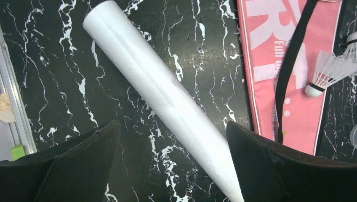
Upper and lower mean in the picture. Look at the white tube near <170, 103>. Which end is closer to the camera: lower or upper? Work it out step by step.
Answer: Ends: upper <94, 7>; lower <246, 198>
Axis, lower to upper (right, down, forward): x=-0.62, y=-0.78, z=-0.13
Result: The upper end
